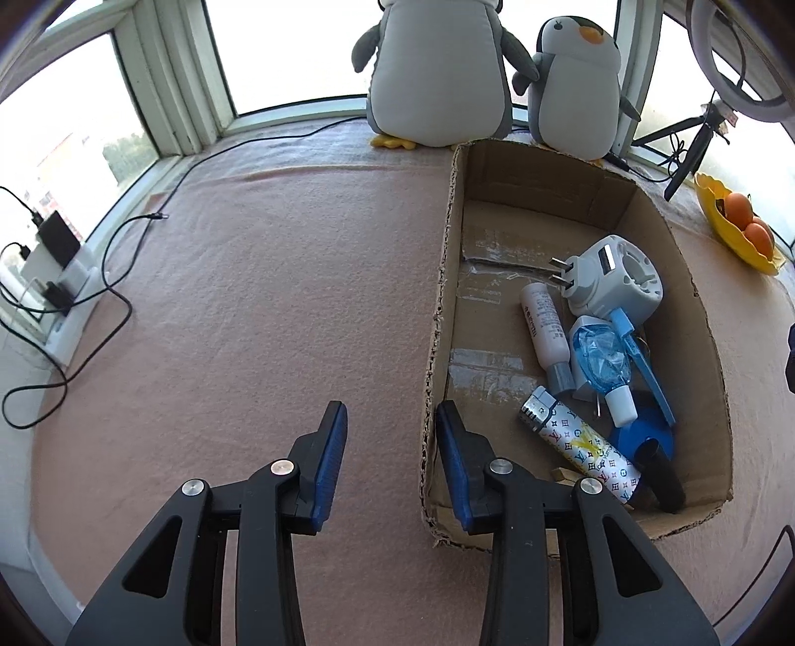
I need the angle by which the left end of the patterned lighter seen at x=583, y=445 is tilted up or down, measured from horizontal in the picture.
up by 39 degrees
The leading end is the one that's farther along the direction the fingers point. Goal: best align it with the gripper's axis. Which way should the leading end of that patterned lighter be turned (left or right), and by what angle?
turn it right by 42 degrees
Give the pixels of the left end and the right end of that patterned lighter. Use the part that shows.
x=526, y=399 and x=638, y=492
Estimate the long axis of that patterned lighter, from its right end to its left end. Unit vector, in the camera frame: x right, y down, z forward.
(-0.64, -0.52, 0.57)
